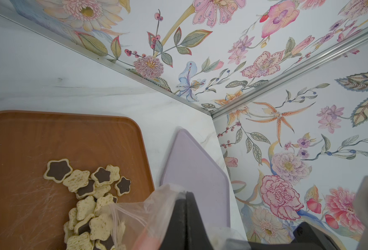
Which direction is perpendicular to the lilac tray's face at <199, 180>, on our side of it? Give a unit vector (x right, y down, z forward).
x=0.75, y=-0.38, z=-0.55

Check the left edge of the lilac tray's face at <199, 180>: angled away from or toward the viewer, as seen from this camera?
toward the viewer

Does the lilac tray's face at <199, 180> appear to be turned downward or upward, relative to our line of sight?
upward

